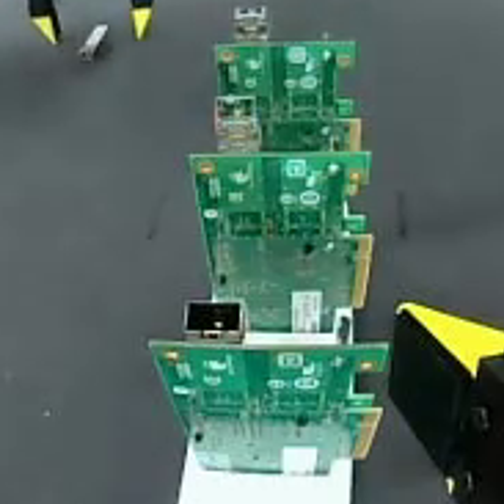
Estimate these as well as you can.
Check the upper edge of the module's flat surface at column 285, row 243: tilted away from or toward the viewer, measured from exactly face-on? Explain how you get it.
Normal (right, down, forward): (-0.12, 0.78, -0.62)
Result: Toward.
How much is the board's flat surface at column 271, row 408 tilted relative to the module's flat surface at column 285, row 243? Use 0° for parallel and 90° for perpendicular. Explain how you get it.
Normal (right, down, forward): (-0.09, 0.79, -0.61)
Other normal: (-0.12, 0.78, -0.62)
Result: 2 degrees.
